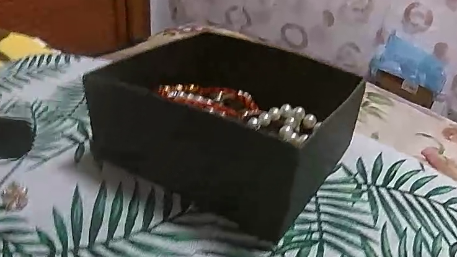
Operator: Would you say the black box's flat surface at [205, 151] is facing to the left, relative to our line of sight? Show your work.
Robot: Normal (right, down, forward): x=-0.51, y=0.38, z=-0.77
Result: Yes.
